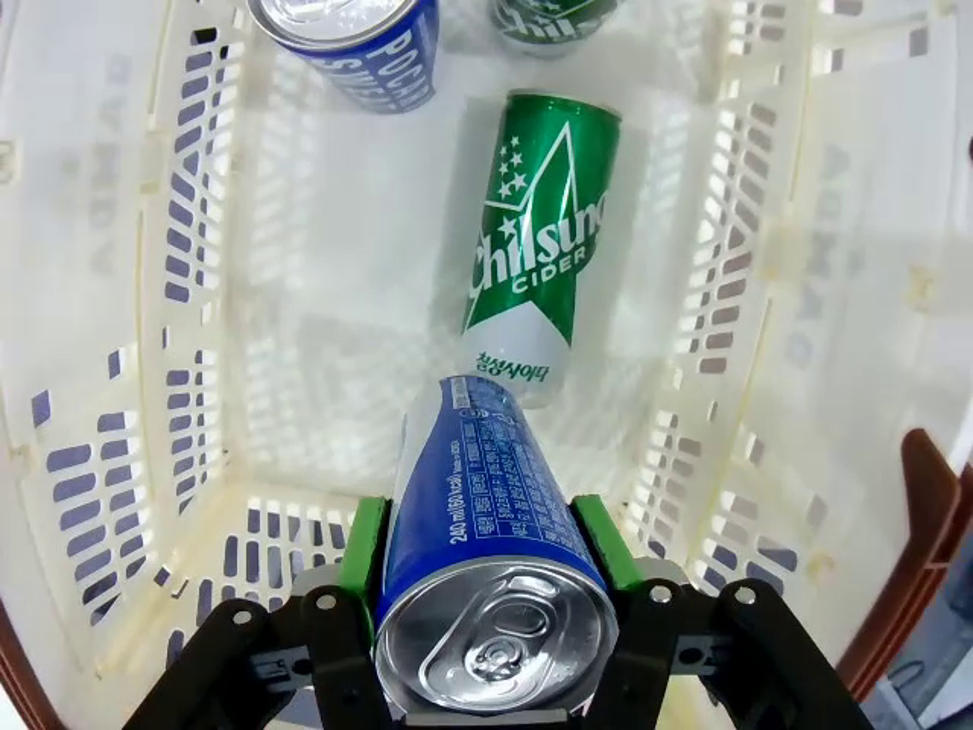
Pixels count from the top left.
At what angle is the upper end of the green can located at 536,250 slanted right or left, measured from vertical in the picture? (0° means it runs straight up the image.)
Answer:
right by 11°
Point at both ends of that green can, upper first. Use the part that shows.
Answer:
566,97 and 505,403
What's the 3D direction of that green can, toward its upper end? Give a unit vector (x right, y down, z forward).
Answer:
x=0.18, y=-0.94, z=-0.28
